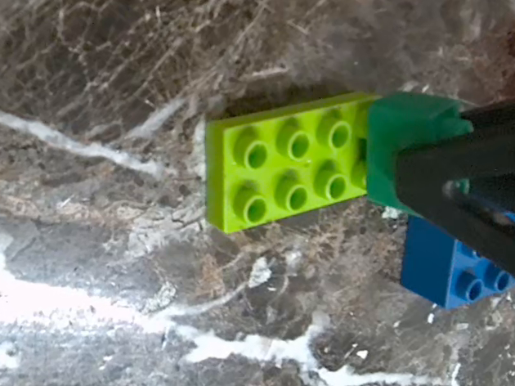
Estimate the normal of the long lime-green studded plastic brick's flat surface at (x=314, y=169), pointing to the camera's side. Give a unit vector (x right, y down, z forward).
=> [0.58, 0.23, -0.78]
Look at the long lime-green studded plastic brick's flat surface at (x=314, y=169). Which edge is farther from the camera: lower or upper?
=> lower
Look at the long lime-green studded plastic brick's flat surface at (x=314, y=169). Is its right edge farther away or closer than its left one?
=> farther away
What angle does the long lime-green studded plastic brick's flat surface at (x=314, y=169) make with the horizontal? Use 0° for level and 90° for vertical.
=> 6 degrees
